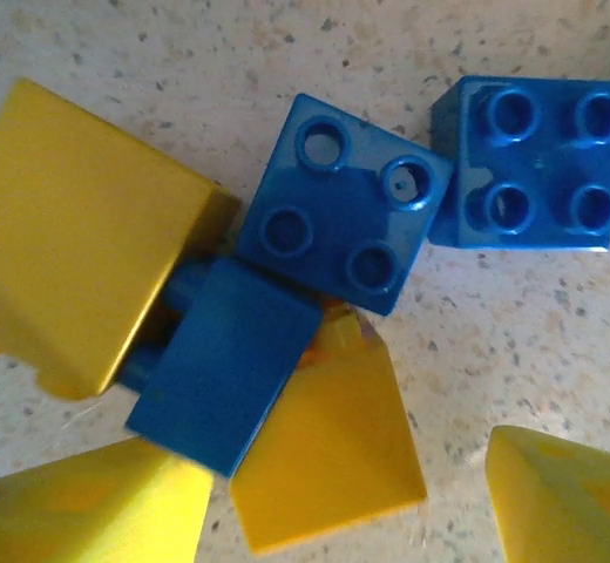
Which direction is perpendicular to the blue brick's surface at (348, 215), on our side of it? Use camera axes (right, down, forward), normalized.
x=0.03, y=0.05, z=-1.00
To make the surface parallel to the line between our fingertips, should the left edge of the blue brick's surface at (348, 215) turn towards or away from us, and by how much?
turn it away from us by 7°
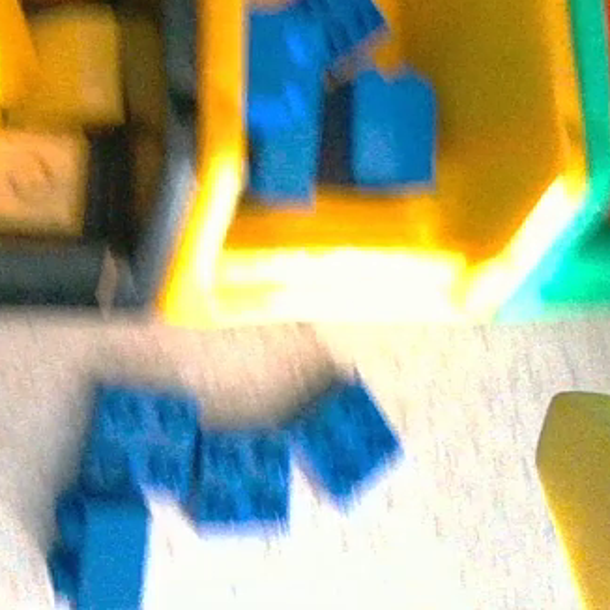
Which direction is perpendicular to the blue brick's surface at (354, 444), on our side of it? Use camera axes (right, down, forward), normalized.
x=0.42, y=0.02, z=-0.91
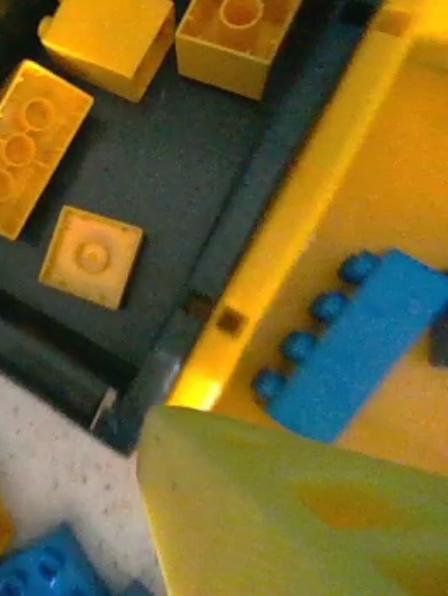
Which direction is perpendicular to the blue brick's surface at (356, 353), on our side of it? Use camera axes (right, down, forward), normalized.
x=0.02, y=-0.05, z=-1.00
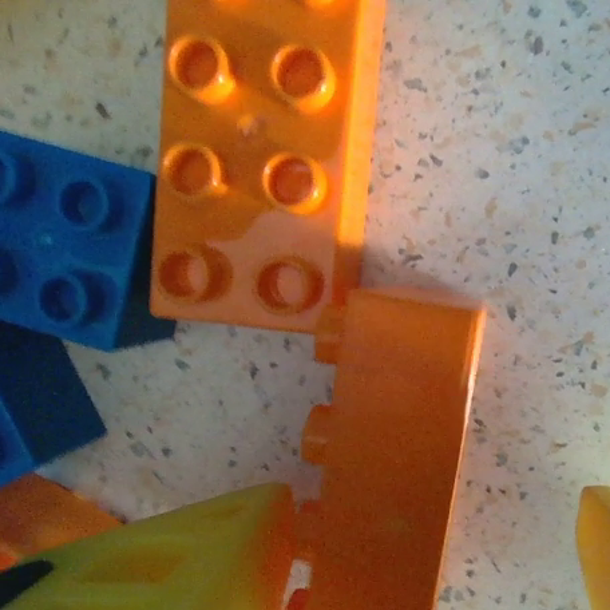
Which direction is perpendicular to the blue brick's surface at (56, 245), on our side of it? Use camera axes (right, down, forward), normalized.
x=-0.29, y=0.06, z=-0.95
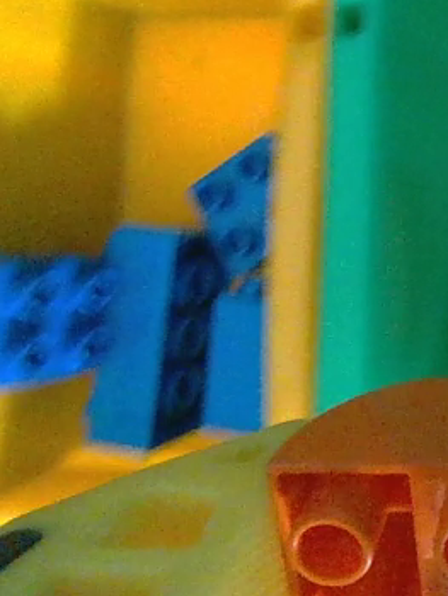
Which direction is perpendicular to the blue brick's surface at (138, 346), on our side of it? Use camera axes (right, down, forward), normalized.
x=-0.53, y=0.09, z=-0.84
